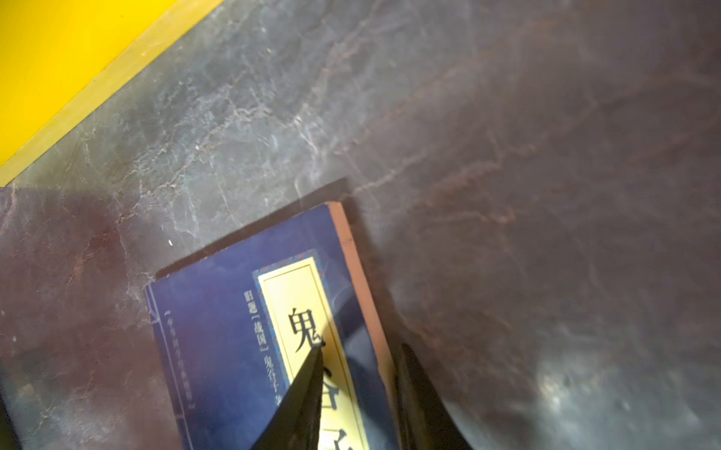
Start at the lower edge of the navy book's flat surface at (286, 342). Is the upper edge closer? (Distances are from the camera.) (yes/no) Yes
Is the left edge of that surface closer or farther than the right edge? Farther
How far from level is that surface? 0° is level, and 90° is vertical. 2 deg
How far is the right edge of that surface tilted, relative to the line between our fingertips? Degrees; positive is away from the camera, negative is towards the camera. -24
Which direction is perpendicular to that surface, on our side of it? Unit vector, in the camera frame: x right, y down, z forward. x=-0.38, y=0.07, z=-0.92
